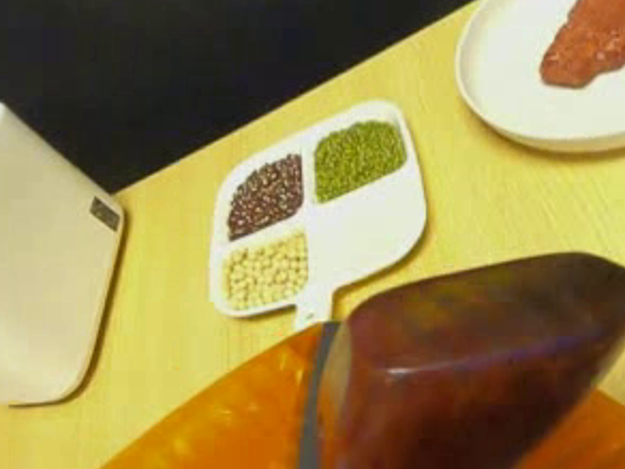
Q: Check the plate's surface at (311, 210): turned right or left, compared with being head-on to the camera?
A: left
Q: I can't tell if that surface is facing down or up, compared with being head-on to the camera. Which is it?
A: up
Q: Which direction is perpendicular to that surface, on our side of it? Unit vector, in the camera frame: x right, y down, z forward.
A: [-0.56, -0.51, -0.65]
